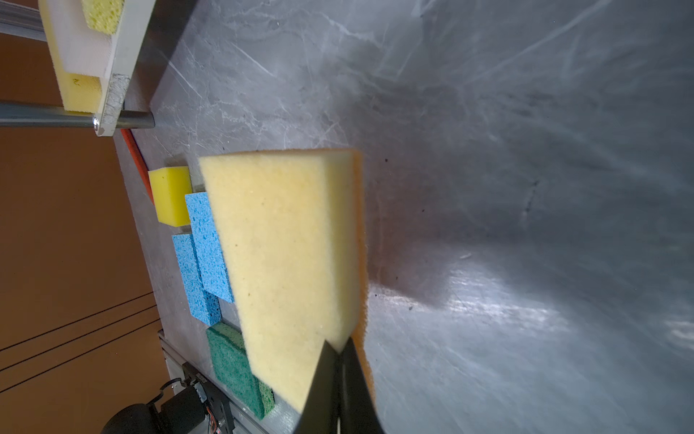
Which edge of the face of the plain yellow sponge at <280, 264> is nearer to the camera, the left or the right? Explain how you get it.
Normal (right, down, forward): [-0.55, 0.32, -0.77]
Result: right
